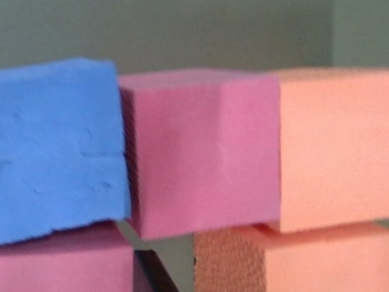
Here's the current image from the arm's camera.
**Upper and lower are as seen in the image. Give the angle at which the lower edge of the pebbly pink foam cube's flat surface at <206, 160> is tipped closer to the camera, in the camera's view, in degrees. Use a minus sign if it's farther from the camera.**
-16

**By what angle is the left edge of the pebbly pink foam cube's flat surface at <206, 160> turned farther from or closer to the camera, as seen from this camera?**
29 degrees closer

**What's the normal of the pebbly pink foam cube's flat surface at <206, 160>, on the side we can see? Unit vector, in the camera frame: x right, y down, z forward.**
(0.45, 0.22, -0.87)

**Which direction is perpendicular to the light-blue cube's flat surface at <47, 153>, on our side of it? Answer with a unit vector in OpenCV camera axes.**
(0.44, 0.22, -0.87)

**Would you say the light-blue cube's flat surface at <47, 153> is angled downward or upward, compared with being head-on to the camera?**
Down

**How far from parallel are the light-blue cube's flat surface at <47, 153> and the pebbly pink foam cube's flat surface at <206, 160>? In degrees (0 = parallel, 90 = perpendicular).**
1 degree

